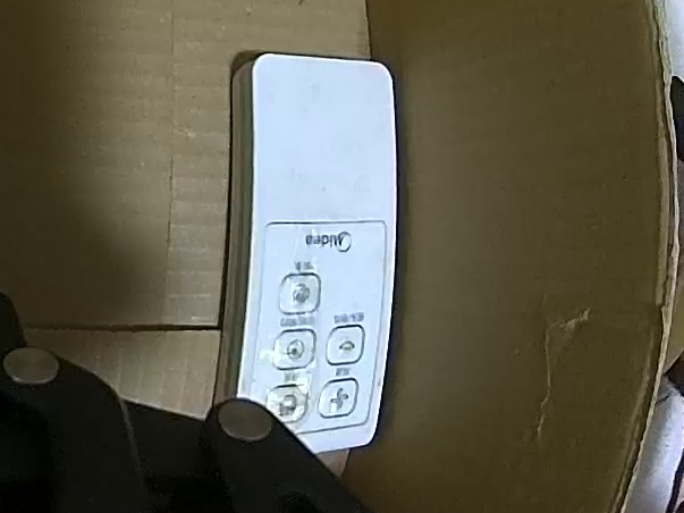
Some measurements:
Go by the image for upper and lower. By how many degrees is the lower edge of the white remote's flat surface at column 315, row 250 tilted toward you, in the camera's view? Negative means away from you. 0
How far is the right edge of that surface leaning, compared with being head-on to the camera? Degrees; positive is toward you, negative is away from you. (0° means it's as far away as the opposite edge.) -29
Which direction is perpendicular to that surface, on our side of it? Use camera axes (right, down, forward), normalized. x=0.53, y=0.01, z=-0.85
